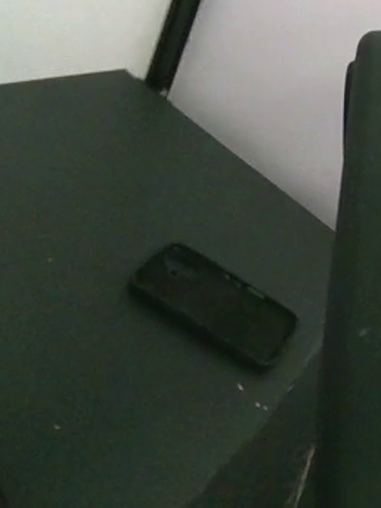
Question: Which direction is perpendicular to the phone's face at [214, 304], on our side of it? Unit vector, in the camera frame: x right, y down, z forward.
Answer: x=0.28, y=-0.69, z=-0.67

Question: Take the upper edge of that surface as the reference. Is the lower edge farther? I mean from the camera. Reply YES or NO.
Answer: NO

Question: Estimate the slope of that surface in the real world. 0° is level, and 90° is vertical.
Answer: 0 degrees

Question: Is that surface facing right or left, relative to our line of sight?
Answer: Right

